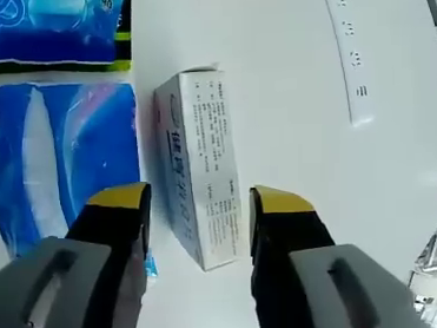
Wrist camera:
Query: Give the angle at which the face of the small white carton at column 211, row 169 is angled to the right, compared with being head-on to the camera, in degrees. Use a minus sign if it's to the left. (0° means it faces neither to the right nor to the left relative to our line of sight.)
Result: 25
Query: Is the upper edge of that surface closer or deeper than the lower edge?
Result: Closer
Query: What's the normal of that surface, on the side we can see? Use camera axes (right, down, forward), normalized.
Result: (0.44, 0.16, -0.88)
